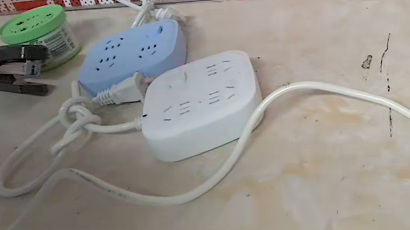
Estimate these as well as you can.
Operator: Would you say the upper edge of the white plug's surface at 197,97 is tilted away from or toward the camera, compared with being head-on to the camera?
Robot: away
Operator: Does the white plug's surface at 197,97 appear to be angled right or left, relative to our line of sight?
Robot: left
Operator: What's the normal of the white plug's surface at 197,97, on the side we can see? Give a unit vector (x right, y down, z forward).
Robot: x=-0.36, y=-0.73, z=-0.58
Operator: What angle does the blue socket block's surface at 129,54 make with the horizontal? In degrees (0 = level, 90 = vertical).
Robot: 2°
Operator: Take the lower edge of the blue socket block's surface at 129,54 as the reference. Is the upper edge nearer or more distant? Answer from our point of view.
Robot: more distant
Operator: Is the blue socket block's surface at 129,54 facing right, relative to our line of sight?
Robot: no
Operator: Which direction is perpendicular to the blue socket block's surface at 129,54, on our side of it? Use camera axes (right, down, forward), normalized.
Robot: x=-0.35, y=-0.71, z=-0.61
